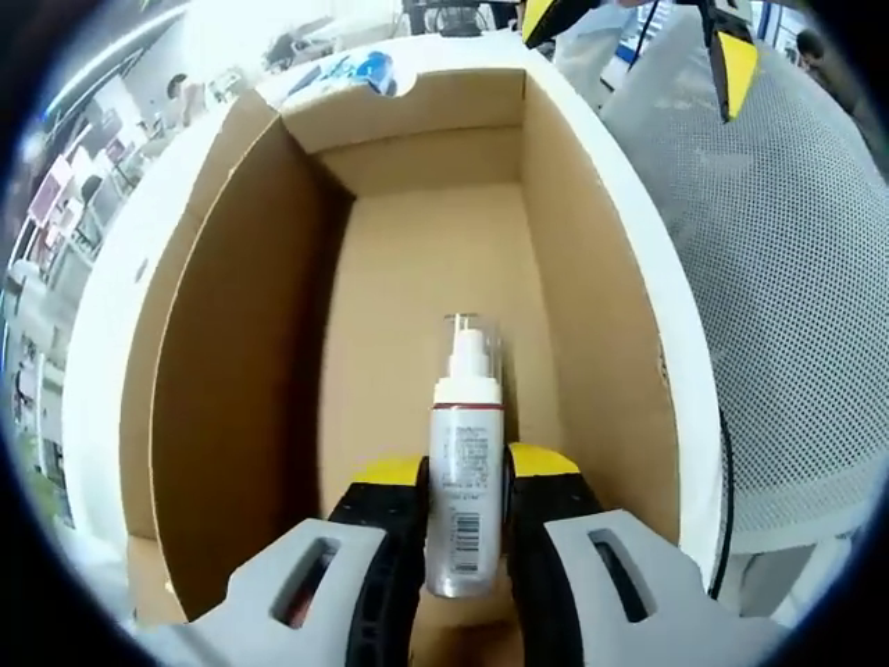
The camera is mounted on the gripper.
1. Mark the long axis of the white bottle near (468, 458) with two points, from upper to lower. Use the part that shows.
(474, 314) and (459, 597)
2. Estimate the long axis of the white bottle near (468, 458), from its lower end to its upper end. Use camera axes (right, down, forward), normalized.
x=0.08, y=-0.84, z=0.54
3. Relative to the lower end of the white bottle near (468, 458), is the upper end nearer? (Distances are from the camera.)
no
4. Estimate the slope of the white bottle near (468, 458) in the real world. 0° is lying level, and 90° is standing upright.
12 deg
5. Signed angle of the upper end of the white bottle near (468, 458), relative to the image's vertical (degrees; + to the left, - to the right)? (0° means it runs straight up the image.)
-3
